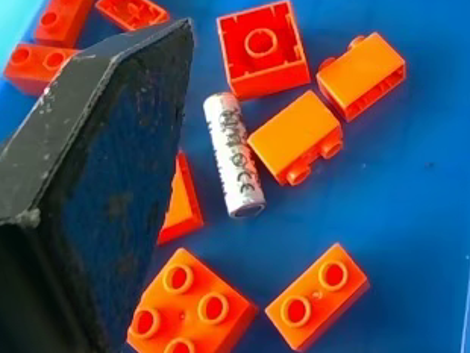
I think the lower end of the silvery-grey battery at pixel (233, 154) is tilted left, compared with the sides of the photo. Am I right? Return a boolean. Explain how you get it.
Ends: lower (249, 216); upper (218, 93)
Result: false
